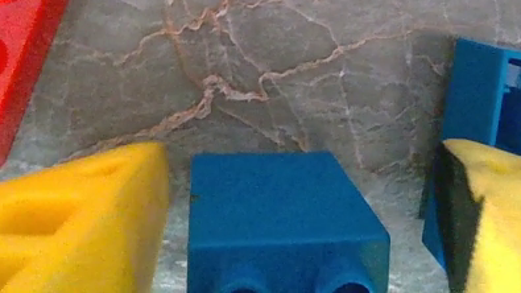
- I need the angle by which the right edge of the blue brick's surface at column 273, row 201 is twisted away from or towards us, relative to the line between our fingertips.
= 4 deg away
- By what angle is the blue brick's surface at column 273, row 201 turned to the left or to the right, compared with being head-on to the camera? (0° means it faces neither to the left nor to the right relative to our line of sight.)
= 5 deg right
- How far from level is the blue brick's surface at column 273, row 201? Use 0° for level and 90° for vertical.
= 89 deg
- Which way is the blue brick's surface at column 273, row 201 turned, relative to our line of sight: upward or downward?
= up
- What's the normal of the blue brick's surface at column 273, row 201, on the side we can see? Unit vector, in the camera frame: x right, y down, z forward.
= x=0.04, y=-0.94, z=-0.34
